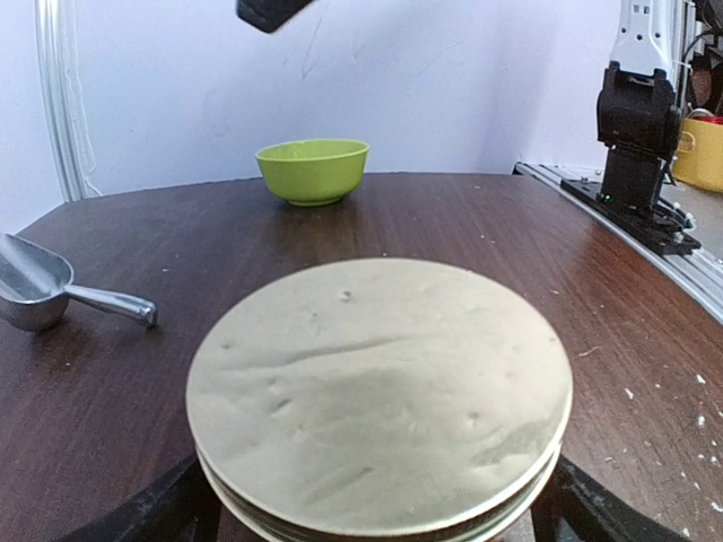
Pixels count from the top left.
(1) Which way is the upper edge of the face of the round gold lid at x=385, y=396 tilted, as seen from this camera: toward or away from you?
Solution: away
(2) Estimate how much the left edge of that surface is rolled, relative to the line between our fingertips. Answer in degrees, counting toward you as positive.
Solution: -2
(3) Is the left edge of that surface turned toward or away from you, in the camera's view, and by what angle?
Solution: 0 degrees
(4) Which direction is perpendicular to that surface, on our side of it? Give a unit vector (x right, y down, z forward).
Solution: (-0.05, -0.82, -0.57)
